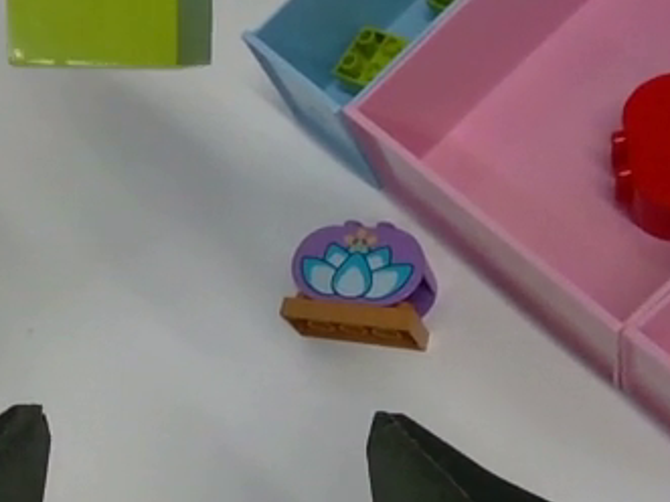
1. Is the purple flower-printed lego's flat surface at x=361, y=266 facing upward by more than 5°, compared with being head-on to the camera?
yes
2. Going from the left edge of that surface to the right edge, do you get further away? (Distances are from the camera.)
no
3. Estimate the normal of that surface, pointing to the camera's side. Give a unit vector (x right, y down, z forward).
x=-0.29, y=-0.43, z=-0.85
